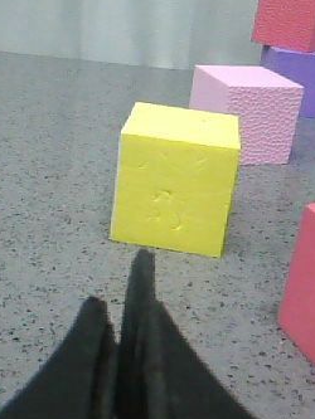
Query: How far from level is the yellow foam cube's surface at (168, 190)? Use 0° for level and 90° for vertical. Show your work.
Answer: Normal (right, down, forward): [-0.11, 0.41, -0.90]
Up: [0.12, -0.90, -0.42]
Result: 90°
